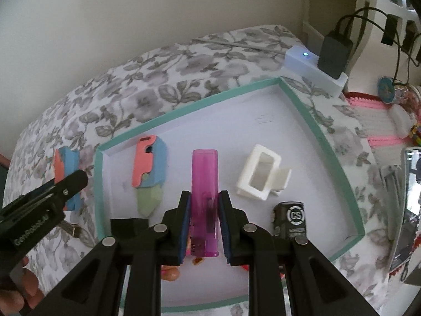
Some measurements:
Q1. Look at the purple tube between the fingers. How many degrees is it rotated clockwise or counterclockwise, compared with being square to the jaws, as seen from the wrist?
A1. 1° clockwise

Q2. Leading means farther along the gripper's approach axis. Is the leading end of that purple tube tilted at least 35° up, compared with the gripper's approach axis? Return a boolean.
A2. true

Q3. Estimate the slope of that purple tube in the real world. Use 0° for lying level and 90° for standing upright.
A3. 9°

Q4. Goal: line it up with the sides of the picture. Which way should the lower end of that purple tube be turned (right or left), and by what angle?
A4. turn it 1° right

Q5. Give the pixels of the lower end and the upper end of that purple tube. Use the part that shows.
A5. (x=203, y=257) and (x=204, y=149)

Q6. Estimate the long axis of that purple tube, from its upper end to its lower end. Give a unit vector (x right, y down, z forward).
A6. [0.00, 0.97, -0.24]

